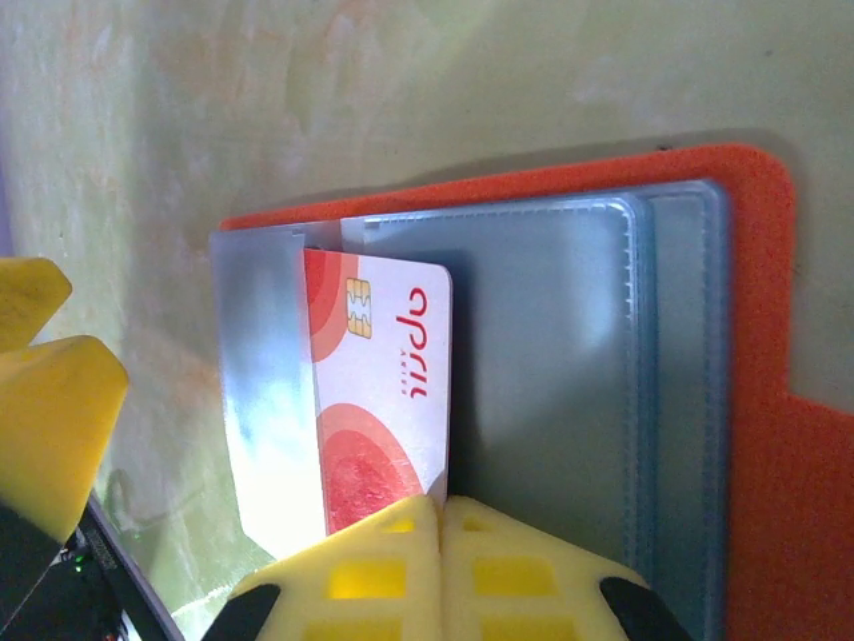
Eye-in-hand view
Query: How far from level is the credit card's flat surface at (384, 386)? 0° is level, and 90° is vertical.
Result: 3°
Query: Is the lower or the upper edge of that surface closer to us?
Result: Upper
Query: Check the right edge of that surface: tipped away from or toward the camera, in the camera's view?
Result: Toward
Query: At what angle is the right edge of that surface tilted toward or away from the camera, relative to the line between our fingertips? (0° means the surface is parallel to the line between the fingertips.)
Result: 47° toward
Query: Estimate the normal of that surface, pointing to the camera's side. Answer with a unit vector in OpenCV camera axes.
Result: (-0.74, 0.14, -0.66)
